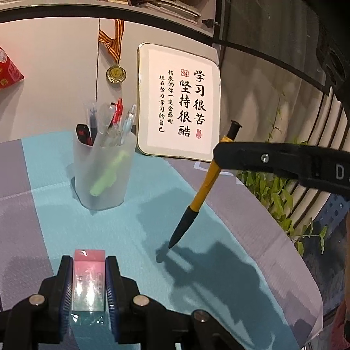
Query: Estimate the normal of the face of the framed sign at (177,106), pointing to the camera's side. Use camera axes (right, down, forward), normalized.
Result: x=0.41, y=0.20, z=-0.89
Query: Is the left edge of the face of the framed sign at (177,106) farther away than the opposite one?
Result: nope
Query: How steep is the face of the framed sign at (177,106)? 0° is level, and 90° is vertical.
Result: 65 degrees
